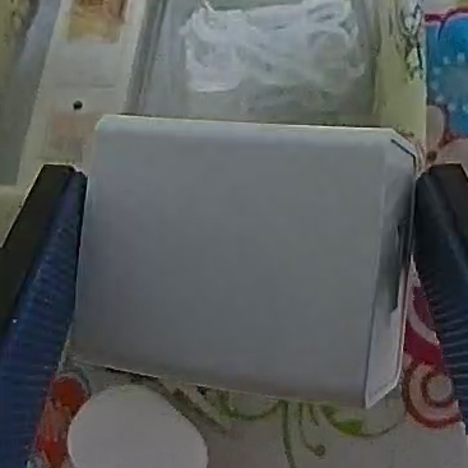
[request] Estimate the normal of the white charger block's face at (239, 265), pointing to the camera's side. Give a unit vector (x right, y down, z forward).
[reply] [-0.35, 0.00, -0.94]
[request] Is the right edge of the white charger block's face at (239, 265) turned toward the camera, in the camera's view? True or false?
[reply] true
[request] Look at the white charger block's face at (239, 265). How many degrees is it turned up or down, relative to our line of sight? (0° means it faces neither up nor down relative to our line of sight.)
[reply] down by 2 deg
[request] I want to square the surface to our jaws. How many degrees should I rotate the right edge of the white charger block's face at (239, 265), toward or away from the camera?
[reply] turn it away from the camera by 19 deg
